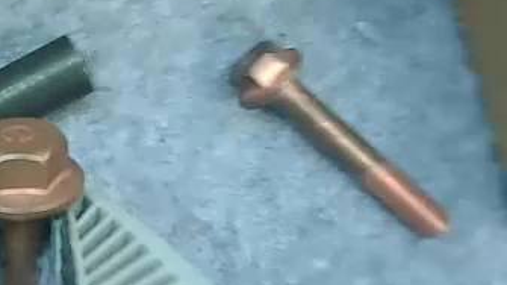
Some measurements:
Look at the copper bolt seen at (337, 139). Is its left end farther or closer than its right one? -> Closer.
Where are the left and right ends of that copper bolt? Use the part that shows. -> (242, 56) and (444, 232)
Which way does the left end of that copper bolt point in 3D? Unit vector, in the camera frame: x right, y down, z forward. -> (-0.67, -0.60, -0.44)
